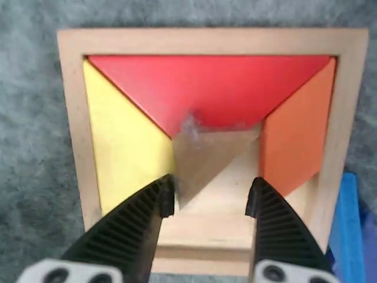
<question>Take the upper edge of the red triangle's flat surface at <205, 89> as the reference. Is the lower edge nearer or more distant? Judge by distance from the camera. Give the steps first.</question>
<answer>Normal (right, down, forward): (-0.12, 0.33, -0.94)
Result: More distant.</answer>
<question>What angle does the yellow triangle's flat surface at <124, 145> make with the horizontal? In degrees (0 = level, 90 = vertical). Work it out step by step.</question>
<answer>Normal (right, down, forward): (-0.11, 0.30, -0.95)
Up: (-0.15, 0.29, -0.94)
Result: 3°.</answer>
